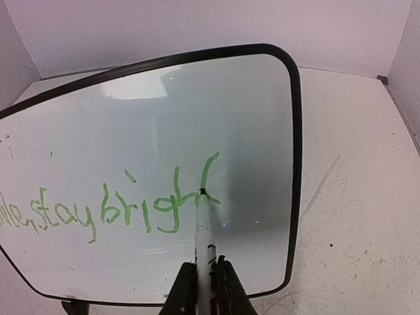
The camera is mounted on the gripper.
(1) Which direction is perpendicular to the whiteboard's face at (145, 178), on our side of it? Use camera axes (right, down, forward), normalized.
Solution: [0.03, 0.37, -0.93]
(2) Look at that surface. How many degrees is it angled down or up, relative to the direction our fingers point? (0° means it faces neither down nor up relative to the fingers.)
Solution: Up by 4°.
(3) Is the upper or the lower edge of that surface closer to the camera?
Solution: Upper.
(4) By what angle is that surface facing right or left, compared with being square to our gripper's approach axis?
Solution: Right by 1°.
